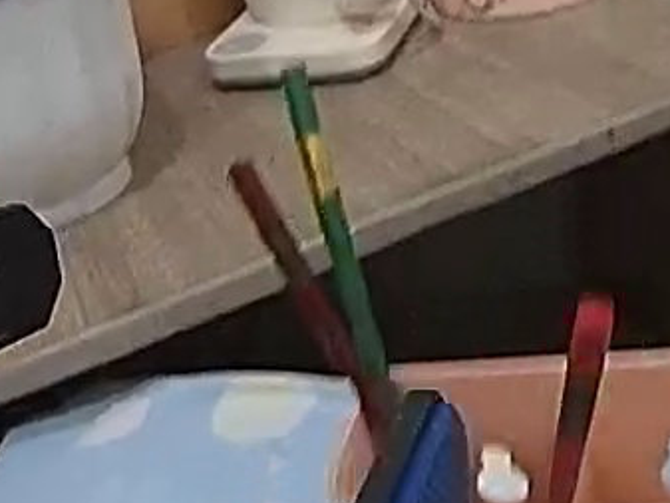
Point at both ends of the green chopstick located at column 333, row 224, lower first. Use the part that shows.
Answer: column 379, row 381 and column 291, row 66
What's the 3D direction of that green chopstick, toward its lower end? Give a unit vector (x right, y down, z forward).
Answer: (0.27, 0.95, 0.14)
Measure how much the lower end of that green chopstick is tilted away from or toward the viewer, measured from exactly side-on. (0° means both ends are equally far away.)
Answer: Away by 7 degrees.
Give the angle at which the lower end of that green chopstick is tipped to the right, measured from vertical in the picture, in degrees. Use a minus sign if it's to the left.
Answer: 16
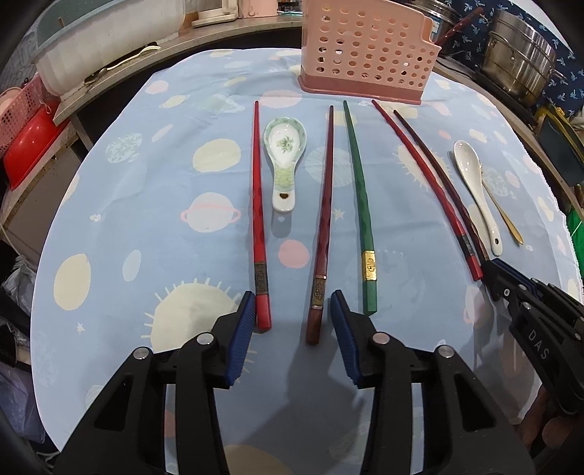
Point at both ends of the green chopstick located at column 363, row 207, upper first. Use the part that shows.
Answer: column 344, row 100 and column 370, row 315
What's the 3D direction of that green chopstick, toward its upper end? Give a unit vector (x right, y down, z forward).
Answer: (0.08, -0.87, 0.48)
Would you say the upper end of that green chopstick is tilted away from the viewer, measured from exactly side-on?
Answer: Yes.
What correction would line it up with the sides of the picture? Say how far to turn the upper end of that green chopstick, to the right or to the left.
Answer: Turn it right by 7 degrees.
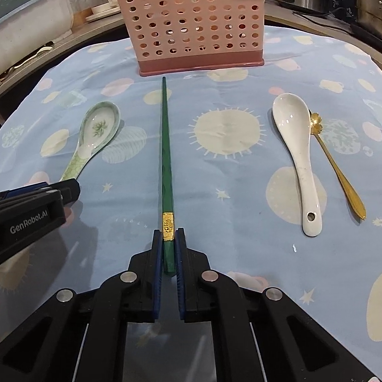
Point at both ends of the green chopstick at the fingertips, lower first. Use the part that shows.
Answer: column 169, row 276 and column 163, row 76
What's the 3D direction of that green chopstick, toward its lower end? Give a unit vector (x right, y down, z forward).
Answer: (0.09, 0.82, -0.57)
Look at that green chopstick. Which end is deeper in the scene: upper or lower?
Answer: Upper.
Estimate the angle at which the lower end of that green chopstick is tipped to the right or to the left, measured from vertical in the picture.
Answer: Right by 2 degrees.
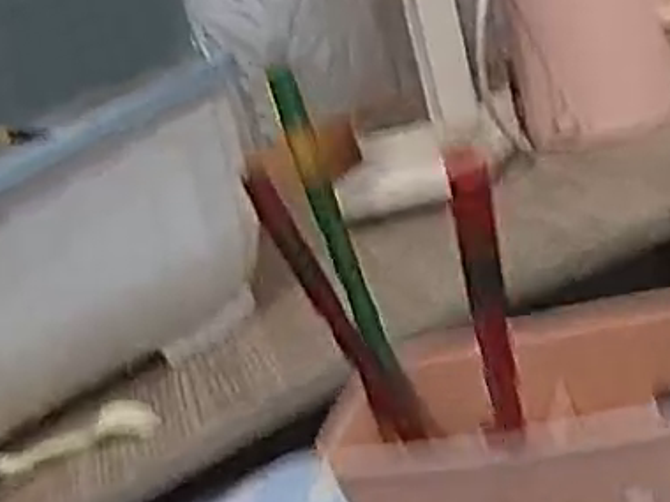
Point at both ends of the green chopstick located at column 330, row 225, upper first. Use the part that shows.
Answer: column 275, row 65 and column 393, row 383
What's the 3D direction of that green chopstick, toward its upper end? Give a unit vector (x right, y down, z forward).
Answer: (-0.39, -0.92, 0.04)
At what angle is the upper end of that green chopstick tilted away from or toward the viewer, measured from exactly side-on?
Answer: Away by 4 degrees.
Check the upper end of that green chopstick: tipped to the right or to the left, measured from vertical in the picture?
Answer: Left.
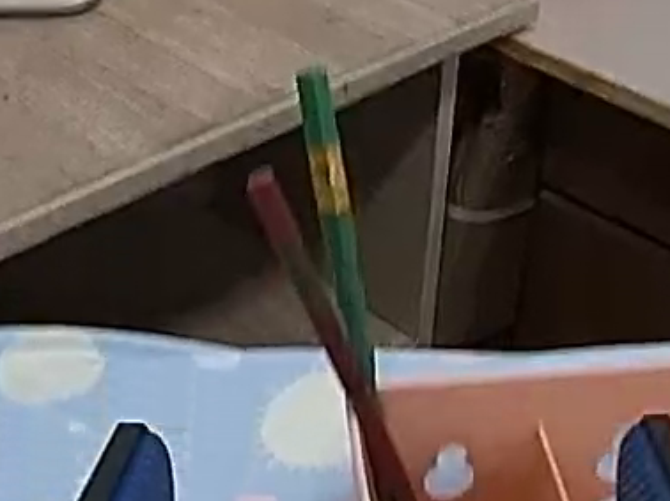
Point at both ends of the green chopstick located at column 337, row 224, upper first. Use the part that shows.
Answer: column 309, row 66 and column 367, row 380
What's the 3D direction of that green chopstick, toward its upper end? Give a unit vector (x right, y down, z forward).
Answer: (-0.17, -0.93, -0.34)
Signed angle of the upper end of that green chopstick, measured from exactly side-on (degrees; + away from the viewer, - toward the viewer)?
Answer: -19
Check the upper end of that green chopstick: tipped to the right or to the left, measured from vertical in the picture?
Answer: Left.
